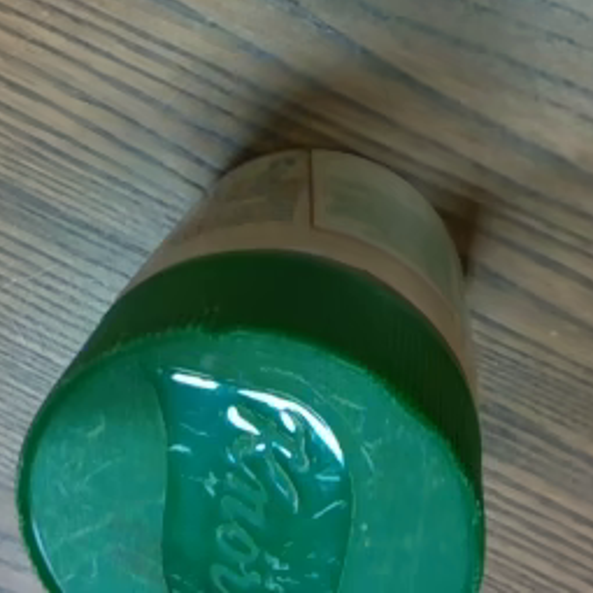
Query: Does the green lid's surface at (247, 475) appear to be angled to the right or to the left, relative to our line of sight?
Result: to the left
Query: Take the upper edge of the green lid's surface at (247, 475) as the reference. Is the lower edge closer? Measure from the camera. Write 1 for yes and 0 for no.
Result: 0
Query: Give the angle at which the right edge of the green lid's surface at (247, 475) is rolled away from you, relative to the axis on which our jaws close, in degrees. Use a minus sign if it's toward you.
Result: -8
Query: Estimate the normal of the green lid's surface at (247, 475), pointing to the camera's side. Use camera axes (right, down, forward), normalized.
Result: x=-0.15, y=0.41, z=-0.90
